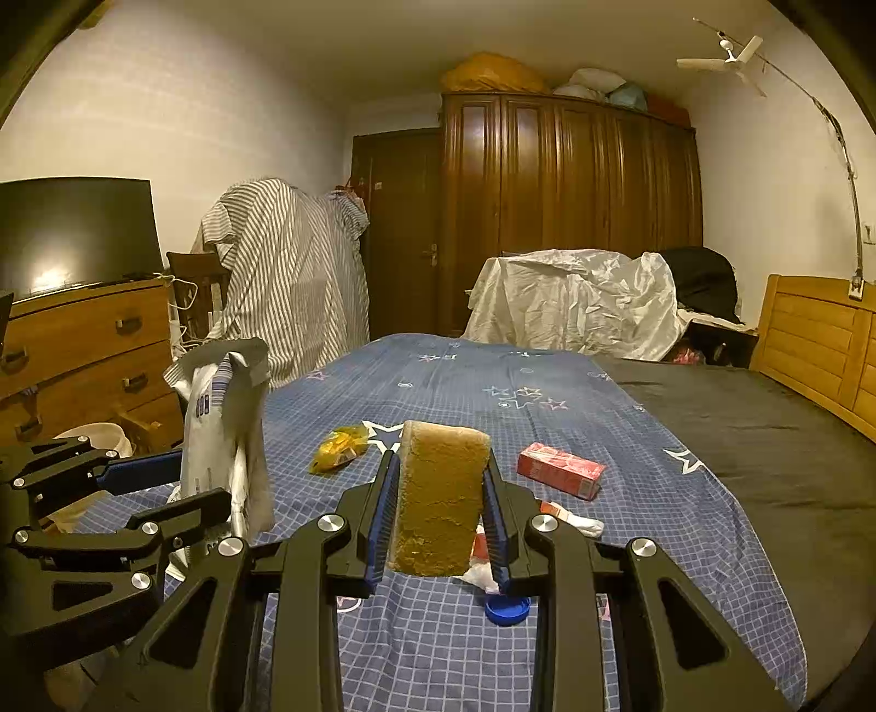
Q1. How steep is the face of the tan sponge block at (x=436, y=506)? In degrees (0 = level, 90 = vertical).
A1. 66°

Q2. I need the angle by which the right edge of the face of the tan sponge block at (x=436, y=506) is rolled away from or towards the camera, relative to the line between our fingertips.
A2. 6° away from the camera

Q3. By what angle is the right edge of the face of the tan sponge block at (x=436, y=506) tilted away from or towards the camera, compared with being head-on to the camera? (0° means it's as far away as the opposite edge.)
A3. 6° away from the camera

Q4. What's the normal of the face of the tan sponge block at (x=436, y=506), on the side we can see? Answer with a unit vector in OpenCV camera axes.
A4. x=0.11, y=-0.18, z=-0.98

